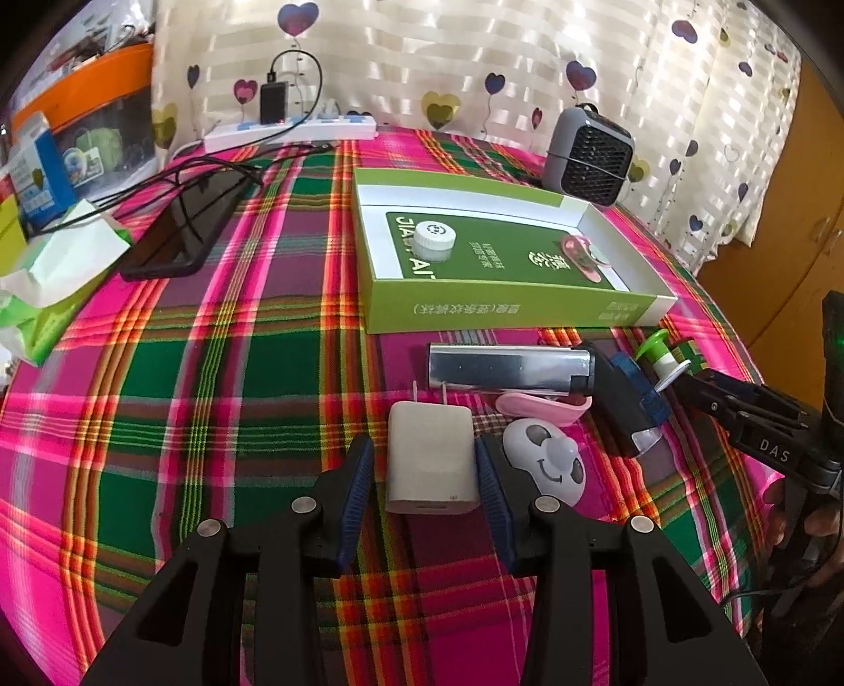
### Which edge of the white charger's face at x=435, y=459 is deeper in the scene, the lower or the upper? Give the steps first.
Normal (right, down, forward): x=0.14, y=-0.65, z=-0.74
Result: Upper.

